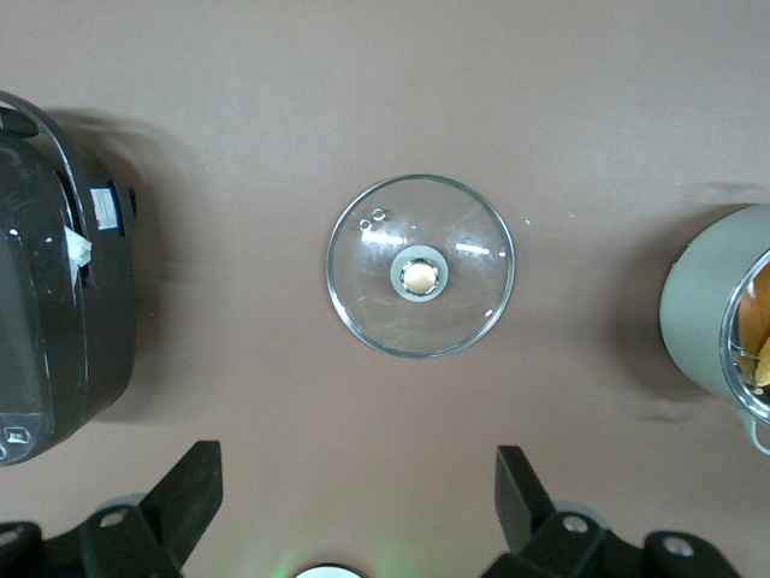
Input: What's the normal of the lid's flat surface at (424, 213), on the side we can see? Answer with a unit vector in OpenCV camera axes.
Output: [-0.03, 0.20, -0.98]
